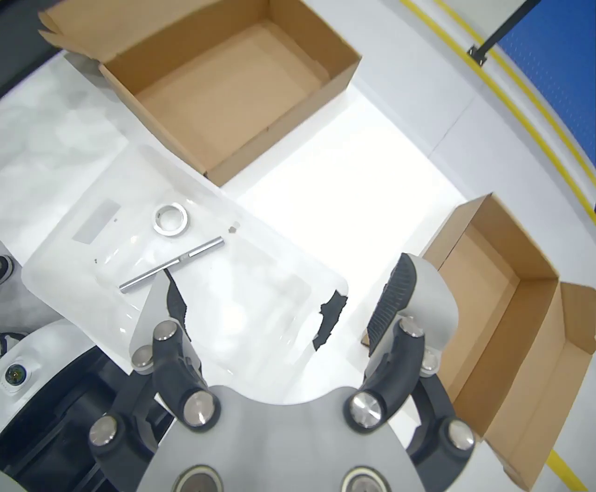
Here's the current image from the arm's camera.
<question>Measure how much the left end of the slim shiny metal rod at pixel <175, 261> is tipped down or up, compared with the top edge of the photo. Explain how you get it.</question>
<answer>Ends: left <118, 287>; right <223, 239>
Result: 25 degrees down.</answer>
